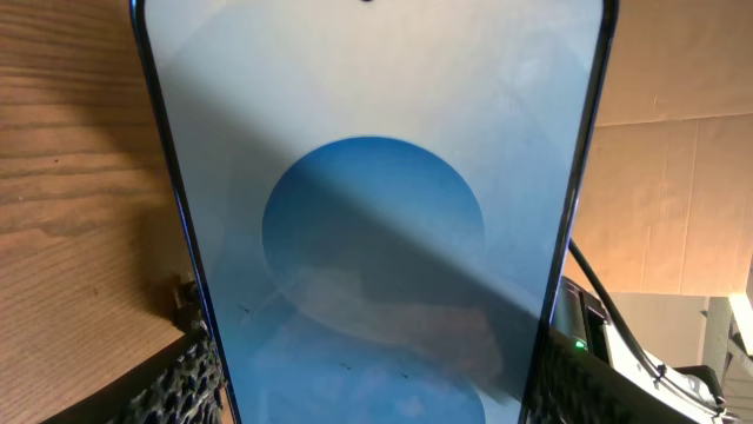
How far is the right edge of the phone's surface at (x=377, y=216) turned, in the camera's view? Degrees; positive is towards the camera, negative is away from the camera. 4
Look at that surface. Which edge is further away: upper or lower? lower
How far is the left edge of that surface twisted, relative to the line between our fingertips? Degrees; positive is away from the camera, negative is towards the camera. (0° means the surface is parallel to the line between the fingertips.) 3
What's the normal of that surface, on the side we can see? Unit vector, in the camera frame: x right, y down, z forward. (-0.06, 0.38, -0.92)
